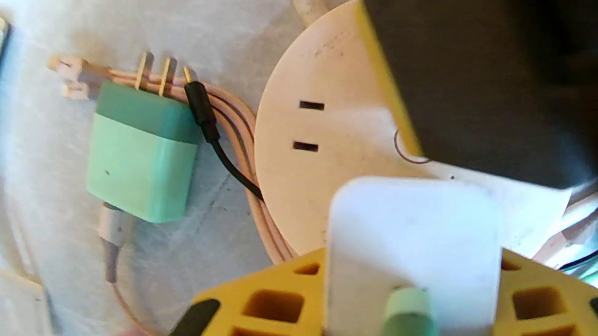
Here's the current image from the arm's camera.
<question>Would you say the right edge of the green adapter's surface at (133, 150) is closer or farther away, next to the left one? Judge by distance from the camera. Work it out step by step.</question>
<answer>Normal (right, down, forward): x=-0.19, y=0.02, z=-0.98
Result: Closer</answer>
